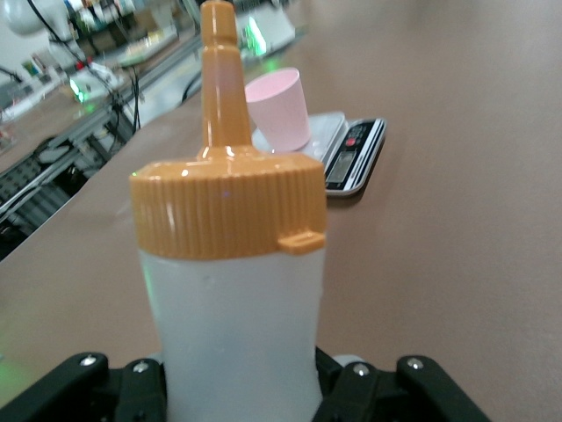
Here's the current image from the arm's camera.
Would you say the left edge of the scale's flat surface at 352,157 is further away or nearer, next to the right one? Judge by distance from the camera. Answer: Further away
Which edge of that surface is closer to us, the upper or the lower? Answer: Lower
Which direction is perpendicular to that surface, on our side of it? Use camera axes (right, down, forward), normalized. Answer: [-0.34, -0.70, -0.63]
